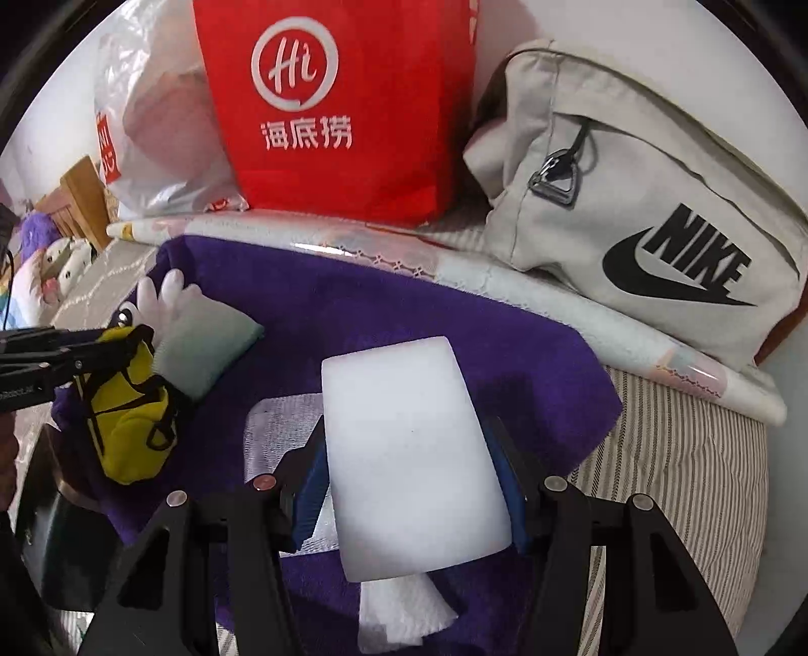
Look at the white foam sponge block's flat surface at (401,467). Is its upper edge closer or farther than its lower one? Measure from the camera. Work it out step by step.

Normal (right, down, forward): (-0.01, -0.66, -0.75)
Result: Farther

